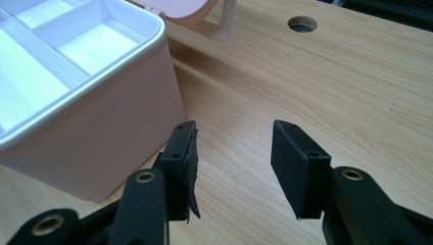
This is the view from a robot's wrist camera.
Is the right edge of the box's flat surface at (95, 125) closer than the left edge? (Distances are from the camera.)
no
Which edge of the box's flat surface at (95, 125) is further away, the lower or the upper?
lower
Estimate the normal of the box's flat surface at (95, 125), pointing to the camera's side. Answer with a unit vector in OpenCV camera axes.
(0.76, 0.53, -0.37)
